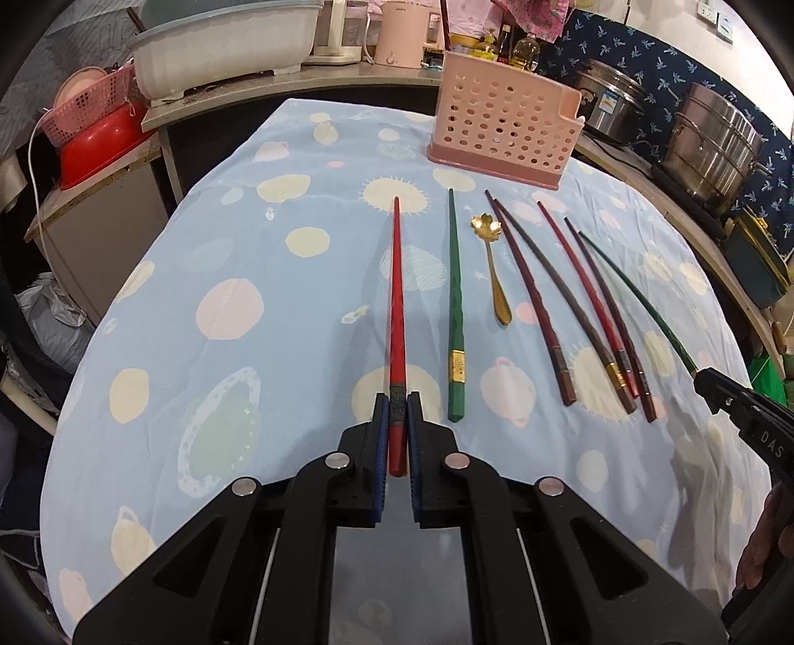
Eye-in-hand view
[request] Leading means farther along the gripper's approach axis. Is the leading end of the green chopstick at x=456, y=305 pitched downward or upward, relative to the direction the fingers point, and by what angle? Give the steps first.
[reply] Ends: upper x=450, y=189; lower x=455, y=421
Axis, lower to upper (right, down, forward): (0.11, -0.76, 0.64)
Fingers: (-0.01, -0.27, 0.96)
Result: up by 35 degrees
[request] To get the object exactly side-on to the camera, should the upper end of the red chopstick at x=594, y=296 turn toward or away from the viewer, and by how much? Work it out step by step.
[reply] Ends: upper x=537, y=201; lower x=635, y=398
Axis, lower to upper (right, down, forward): (-0.04, -0.81, 0.59)
Result: turn it toward the viewer by 35 degrees
